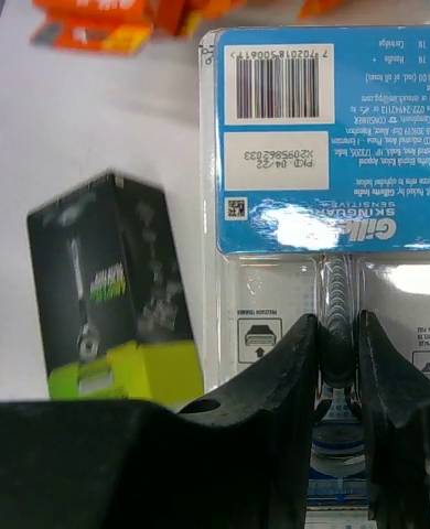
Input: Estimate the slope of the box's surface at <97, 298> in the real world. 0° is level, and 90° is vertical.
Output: 0°
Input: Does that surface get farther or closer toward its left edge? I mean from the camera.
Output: farther
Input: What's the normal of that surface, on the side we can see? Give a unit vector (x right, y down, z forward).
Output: (-0.61, -0.10, -0.79)
